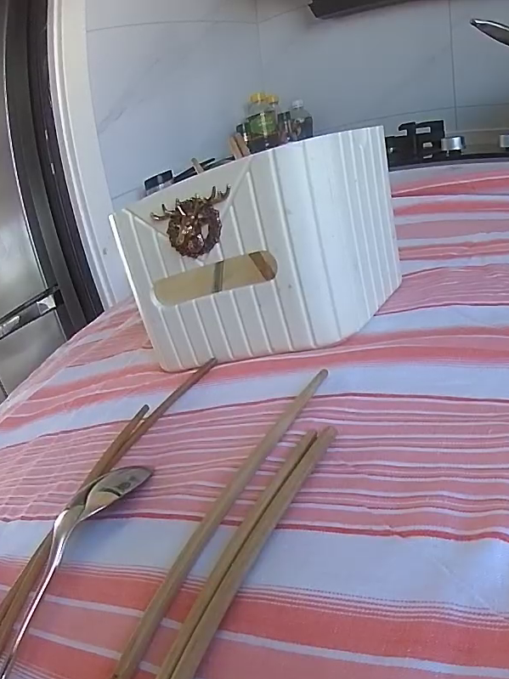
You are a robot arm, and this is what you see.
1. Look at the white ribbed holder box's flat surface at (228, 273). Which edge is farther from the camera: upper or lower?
the lower edge
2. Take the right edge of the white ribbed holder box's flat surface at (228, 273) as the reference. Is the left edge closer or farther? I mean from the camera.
farther
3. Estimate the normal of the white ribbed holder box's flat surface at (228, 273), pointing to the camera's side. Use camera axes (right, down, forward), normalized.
x=-0.46, y=0.45, z=-0.76
